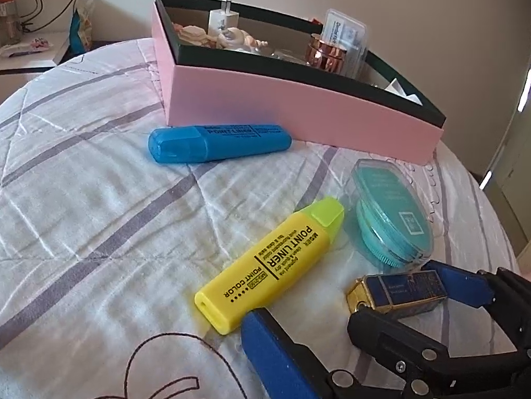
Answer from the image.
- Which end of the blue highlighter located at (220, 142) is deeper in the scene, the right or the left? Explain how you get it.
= Ends: right (291, 137); left (148, 149)
Axis, left to right (right, down, forward): [0.76, -0.15, 0.63]
Result: the right end
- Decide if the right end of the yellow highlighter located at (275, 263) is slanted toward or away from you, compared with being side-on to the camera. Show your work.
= Ends: right (341, 204); left (204, 317)
Axis, left to right (right, down, forward): [0.61, -0.37, 0.70]
Result: away from me
